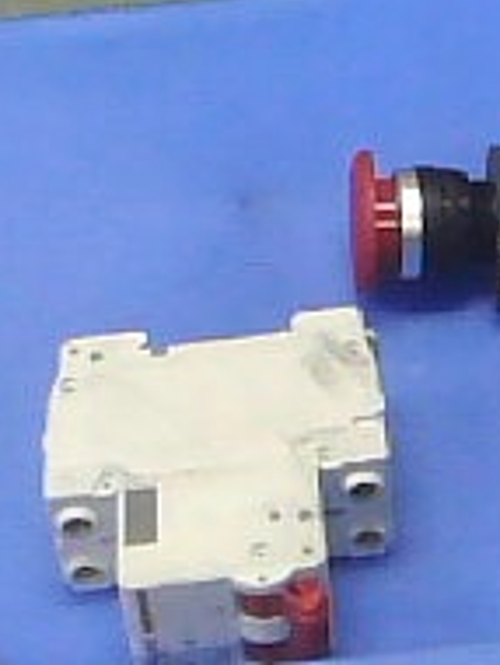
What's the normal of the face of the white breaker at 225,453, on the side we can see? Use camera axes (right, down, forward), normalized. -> x=-0.07, y=-0.62, z=-0.78
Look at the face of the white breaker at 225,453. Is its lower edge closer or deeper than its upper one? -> Closer.
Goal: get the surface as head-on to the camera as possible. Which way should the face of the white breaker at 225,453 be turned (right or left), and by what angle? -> Turn it 6 degrees right.
